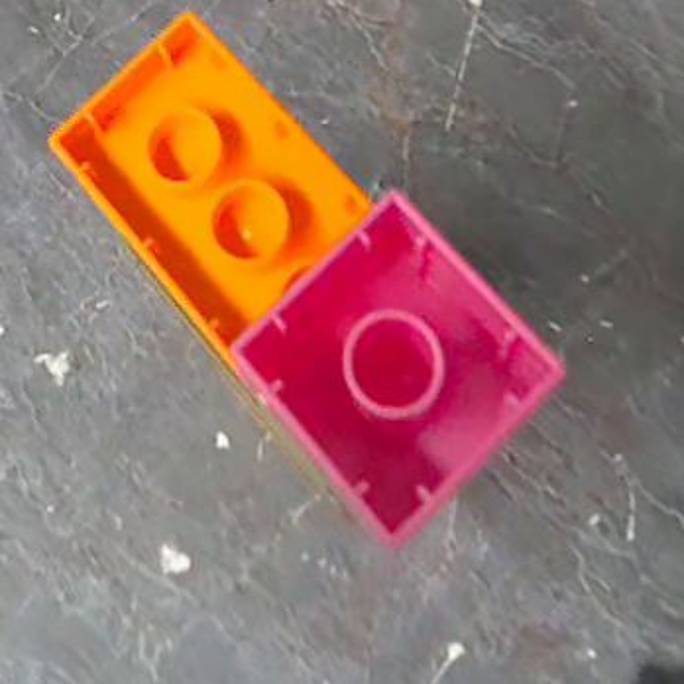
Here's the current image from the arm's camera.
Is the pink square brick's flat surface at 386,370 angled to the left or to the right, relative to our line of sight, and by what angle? Right by 3 deg
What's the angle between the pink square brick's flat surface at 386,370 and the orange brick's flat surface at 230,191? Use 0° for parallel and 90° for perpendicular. 9 deg
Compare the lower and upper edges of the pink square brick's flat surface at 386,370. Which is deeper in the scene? Upper
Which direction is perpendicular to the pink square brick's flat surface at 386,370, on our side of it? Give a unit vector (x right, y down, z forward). (0.02, -0.25, -0.97)
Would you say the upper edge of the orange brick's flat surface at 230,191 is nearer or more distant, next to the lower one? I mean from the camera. More distant
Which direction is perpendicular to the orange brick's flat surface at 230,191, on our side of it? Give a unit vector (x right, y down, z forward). (-0.12, -0.19, -0.97)
